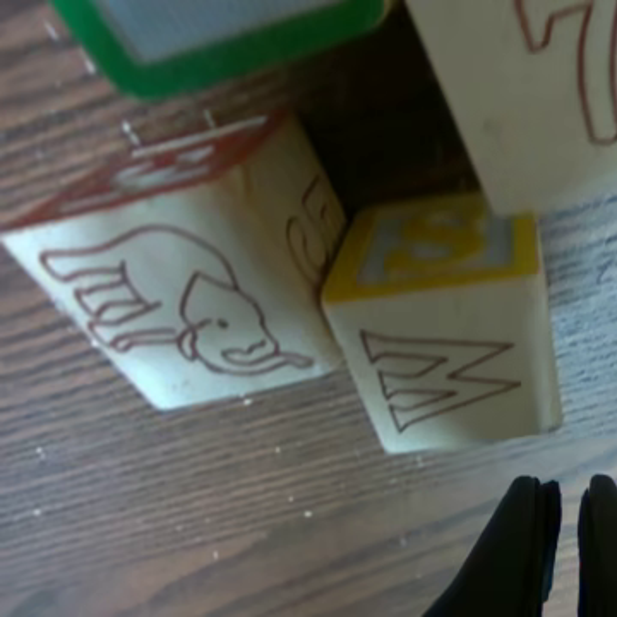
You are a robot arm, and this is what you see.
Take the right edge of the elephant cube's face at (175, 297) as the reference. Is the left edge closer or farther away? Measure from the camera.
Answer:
farther away
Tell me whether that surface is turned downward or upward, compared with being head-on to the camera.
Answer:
downward
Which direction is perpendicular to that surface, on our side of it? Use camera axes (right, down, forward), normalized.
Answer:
(-0.24, 0.57, -0.79)
